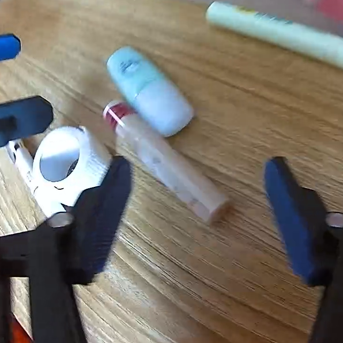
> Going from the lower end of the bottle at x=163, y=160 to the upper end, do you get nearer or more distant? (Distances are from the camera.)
more distant
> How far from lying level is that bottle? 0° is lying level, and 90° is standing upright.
2°
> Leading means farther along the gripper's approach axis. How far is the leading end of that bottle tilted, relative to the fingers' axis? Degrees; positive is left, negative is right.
47
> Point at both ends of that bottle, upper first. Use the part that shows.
x=109, y=103 and x=220, y=215
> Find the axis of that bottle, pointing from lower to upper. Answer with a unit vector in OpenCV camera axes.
[-0.64, -0.64, 0.43]
